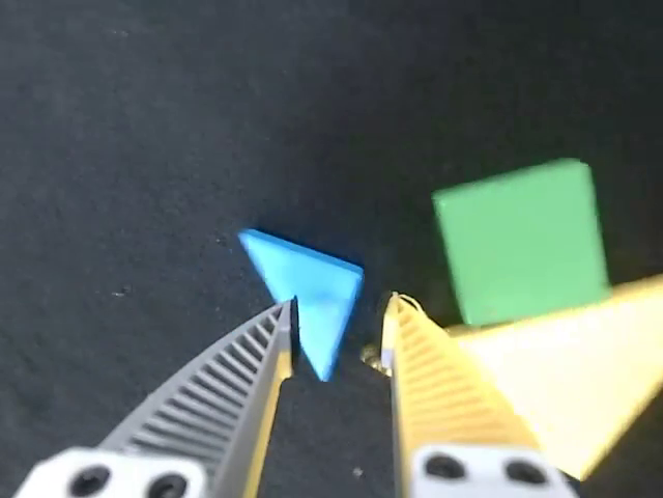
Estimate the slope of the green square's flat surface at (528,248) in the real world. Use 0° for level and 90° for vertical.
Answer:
0 deg.
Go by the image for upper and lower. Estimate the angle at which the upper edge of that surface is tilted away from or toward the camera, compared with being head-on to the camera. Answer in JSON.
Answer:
{"direction": "toward", "degrees": 17}
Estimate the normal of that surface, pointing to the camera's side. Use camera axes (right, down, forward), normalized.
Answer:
(-0.12, 0.29, -0.95)
